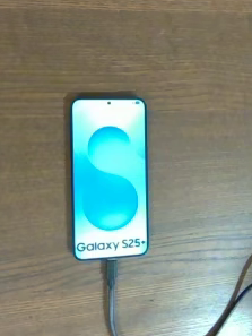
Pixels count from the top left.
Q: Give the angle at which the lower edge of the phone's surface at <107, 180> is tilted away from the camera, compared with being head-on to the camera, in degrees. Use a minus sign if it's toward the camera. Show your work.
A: Normal (right, down, forward): (0.19, 0.09, -0.98)
Result: 7
